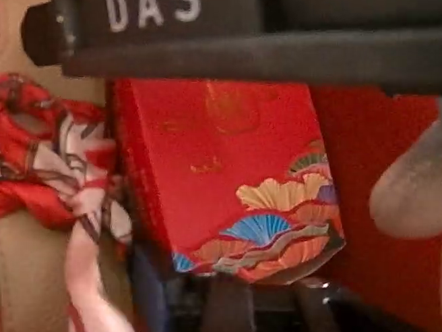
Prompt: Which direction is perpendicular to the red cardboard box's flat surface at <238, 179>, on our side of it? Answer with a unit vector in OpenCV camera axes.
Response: x=0.54, y=-0.24, z=-0.81

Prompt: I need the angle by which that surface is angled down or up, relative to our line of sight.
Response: 15° up.

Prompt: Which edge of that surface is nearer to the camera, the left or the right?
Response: Left.

